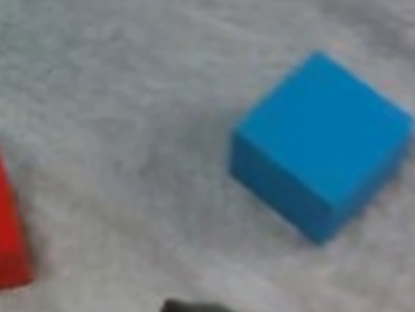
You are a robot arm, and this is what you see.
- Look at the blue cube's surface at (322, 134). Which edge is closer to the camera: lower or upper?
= the lower edge
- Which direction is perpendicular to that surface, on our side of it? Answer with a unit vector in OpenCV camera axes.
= (0.03, -0.37, -0.93)
